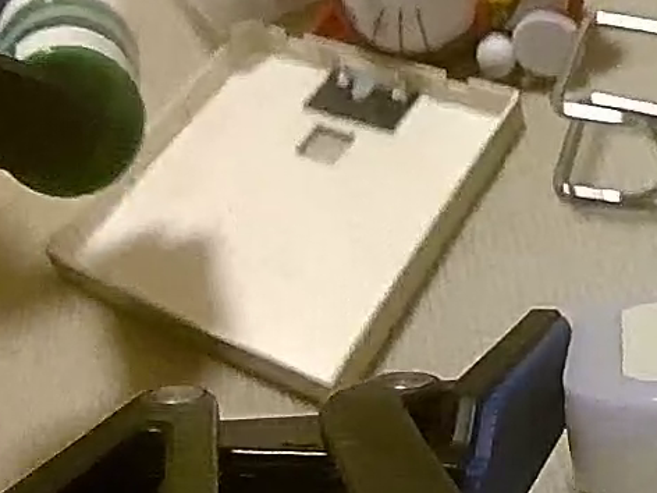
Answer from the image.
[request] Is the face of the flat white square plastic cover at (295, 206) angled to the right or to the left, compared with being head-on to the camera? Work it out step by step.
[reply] Normal (right, down, forward): x=-0.24, y=-0.65, z=-0.72
Result: Left
